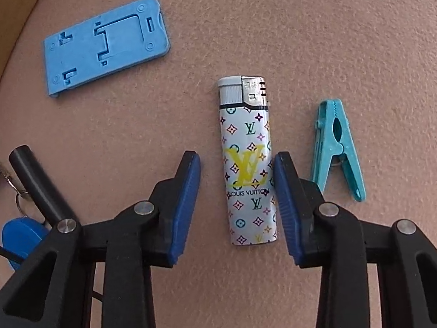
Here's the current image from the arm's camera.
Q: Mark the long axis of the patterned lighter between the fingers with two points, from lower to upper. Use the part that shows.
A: 255,244 and 238,75
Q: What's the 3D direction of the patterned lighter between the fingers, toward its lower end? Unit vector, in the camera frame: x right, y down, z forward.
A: [0.10, 0.98, 0.14]
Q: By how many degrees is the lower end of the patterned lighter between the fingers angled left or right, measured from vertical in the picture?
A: 6 degrees right.
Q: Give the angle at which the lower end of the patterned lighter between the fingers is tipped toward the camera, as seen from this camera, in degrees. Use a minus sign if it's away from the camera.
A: -9
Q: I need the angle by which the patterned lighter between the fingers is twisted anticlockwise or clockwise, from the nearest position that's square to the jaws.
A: 6 degrees anticlockwise.
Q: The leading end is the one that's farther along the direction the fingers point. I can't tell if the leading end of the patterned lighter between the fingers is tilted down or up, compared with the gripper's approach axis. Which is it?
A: Up.
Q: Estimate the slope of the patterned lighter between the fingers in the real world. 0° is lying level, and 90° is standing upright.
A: 3 degrees.
